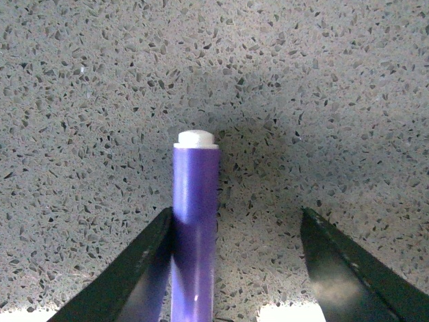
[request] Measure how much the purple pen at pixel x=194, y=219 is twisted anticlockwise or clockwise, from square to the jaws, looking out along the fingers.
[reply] clockwise by 1 degree
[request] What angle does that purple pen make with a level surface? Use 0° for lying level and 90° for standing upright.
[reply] 2 degrees
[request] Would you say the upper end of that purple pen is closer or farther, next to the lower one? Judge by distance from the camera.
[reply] closer
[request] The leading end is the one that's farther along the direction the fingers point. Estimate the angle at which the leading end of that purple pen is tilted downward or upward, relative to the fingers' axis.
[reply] up by 66 degrees
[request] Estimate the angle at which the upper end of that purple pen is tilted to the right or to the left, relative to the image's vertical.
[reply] right by 2 degrees
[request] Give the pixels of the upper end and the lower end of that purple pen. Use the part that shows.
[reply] x=197, y=130 and x=191, y=321
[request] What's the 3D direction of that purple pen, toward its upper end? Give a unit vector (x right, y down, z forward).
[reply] (0.04, -0.99, -0.09)
